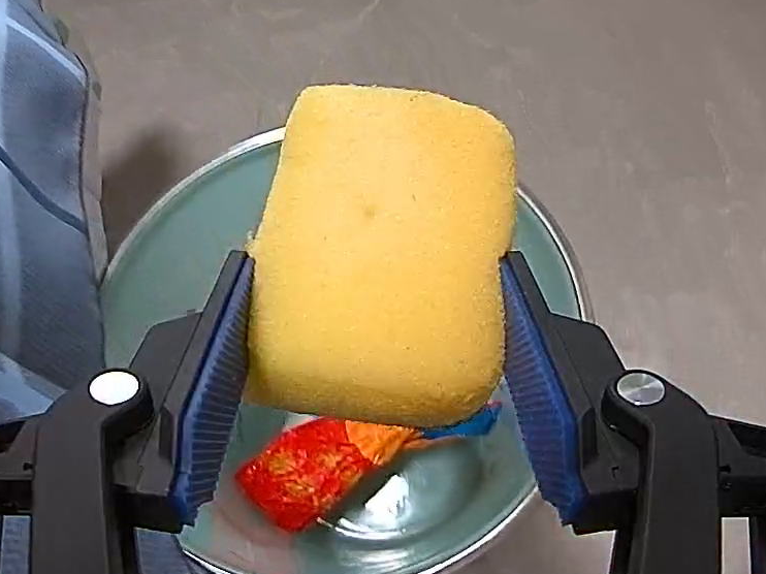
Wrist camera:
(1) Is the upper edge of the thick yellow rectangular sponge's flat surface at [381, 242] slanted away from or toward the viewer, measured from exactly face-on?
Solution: Away.
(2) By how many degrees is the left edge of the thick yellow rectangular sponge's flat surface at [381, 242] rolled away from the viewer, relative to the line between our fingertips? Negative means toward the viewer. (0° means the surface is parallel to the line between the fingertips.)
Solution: 3
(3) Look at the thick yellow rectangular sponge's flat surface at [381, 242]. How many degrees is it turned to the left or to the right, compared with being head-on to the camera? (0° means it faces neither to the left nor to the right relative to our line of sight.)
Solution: Left by 2°.
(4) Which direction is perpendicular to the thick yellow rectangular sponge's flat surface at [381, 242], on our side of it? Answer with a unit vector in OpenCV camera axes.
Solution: x=-0.02, y=-0.41, z=-0.91
